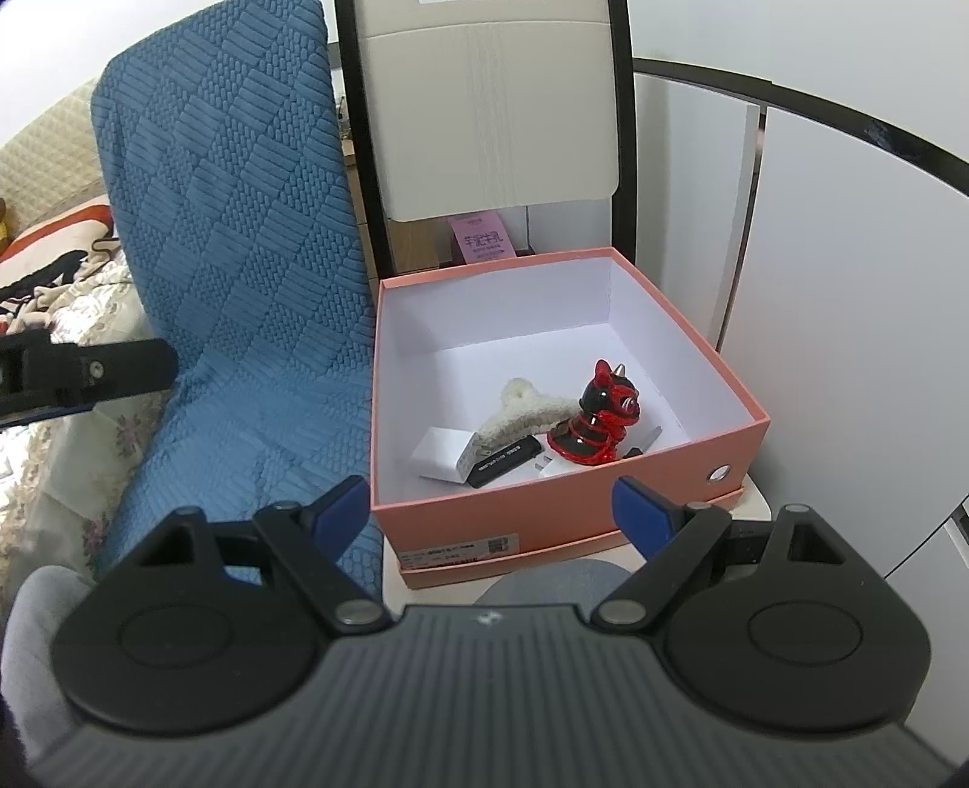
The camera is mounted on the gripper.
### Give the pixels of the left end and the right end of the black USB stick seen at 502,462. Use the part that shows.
465,482 and 539,441

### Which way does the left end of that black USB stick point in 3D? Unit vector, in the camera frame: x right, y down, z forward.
x=-0.84, y=0.42, z=-0.34

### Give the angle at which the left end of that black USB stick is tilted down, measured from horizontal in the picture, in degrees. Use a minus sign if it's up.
29

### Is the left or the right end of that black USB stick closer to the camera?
the left end

